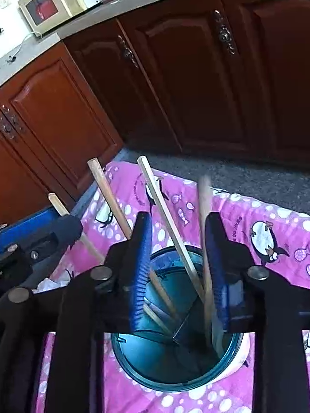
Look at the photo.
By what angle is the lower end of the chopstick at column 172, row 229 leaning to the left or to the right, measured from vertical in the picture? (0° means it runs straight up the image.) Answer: 24 deg right
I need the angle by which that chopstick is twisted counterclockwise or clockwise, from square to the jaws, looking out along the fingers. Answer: 23 deg CCW
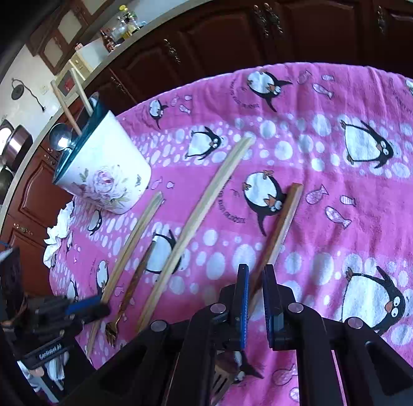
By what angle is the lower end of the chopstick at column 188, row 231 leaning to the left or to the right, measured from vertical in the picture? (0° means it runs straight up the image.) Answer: 29 deg left
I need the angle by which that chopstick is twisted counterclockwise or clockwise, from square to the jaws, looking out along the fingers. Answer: 30 deg CW
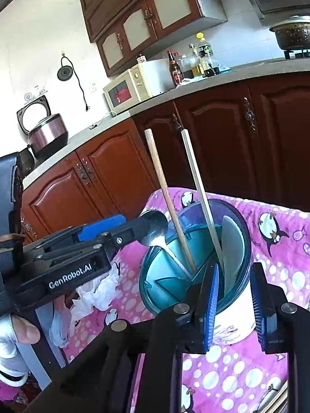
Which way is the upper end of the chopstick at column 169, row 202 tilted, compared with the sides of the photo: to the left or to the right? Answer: left
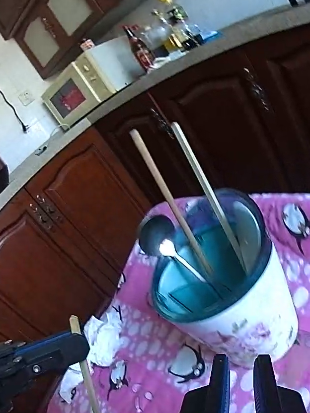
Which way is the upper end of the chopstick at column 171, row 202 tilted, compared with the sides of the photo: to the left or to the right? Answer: left
